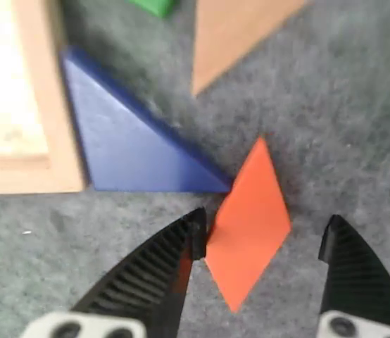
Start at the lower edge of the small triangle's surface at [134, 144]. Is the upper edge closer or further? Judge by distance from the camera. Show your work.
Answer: Normal (right, down, forward): x=-0.09, y=0.44, z=-0.89
Result: closer
